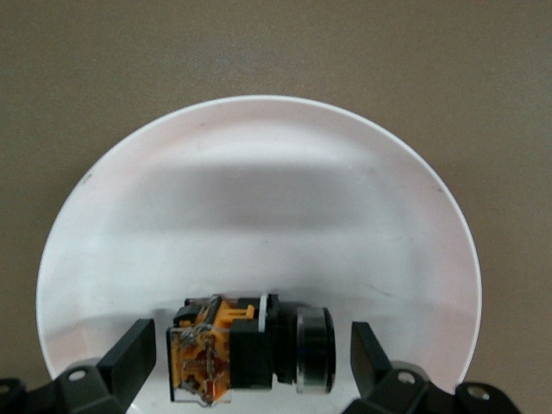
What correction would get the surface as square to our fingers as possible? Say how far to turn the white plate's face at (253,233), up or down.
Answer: turn it 6° up
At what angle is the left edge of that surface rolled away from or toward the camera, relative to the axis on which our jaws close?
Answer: 2° toward the camera
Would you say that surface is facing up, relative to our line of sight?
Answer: nope
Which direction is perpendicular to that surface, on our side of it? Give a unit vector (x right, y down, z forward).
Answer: [0.04, 0.21, -0.98]
